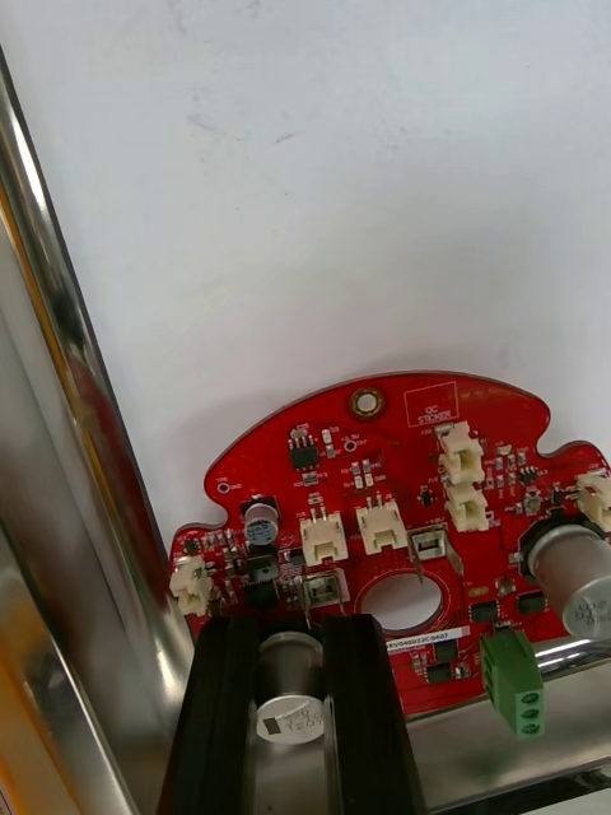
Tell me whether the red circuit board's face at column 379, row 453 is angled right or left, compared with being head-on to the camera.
right
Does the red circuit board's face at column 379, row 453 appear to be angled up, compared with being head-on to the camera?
no
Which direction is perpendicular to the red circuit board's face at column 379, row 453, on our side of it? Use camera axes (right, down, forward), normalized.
x=0.13, y=0.34, z=-0.93
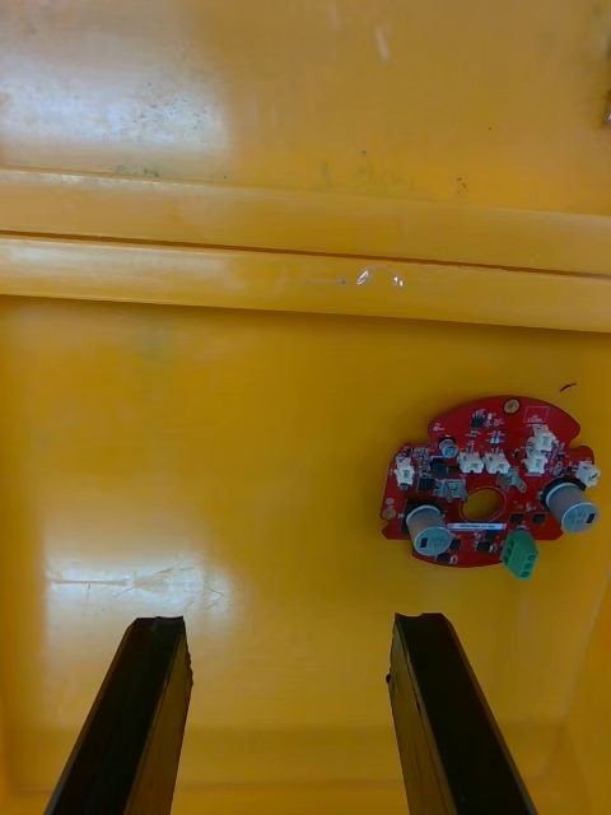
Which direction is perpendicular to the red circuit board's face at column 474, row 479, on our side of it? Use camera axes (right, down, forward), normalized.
x=0.08, y=0.45, z=-0.89
